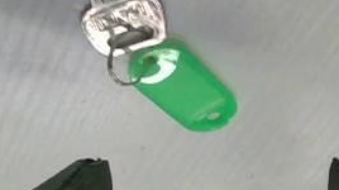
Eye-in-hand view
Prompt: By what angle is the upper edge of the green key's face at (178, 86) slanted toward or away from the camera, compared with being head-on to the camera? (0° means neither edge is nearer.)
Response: Toward the camera by 40 degrees

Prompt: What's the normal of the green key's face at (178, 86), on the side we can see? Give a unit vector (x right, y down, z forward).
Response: (0.15, 0.65, -0.75)

